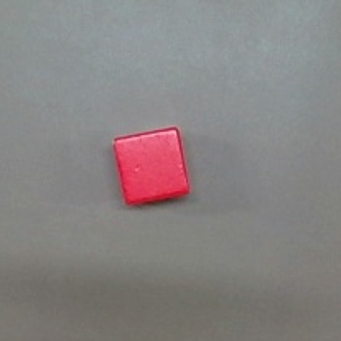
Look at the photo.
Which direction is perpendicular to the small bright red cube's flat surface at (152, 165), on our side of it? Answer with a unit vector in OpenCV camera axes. x=0.01, y=0.04, z=-1.00
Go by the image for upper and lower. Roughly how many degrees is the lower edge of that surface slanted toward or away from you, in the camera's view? 2° away from me
